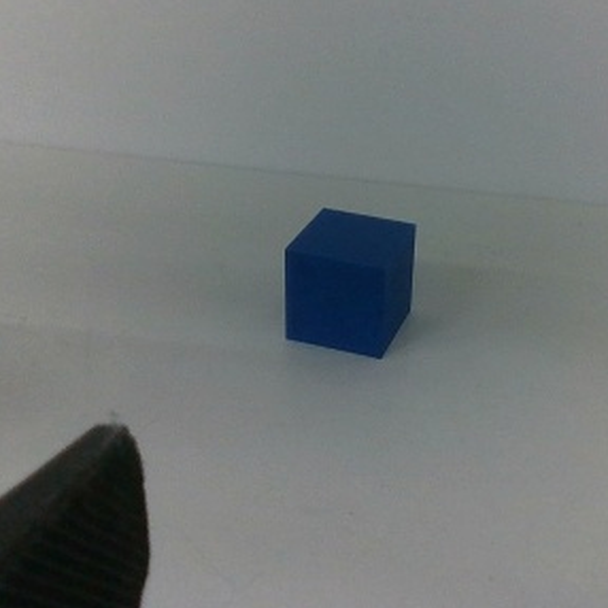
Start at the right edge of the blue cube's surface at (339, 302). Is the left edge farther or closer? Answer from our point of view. farther
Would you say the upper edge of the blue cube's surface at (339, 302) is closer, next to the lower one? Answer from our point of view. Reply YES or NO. YES
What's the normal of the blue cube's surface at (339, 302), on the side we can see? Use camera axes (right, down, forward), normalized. x=-0.34, y=0.50, z=-0.79
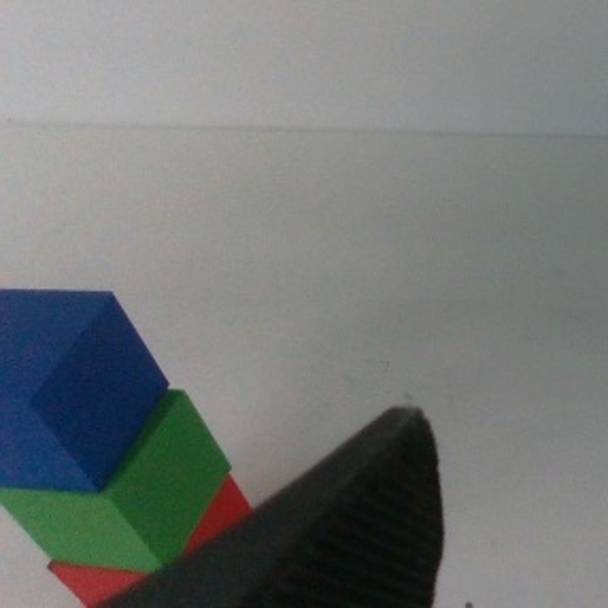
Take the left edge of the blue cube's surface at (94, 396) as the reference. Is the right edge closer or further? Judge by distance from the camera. further
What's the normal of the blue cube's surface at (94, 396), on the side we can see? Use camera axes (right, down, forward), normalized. x=0.84, y=0.06, z=-0.54
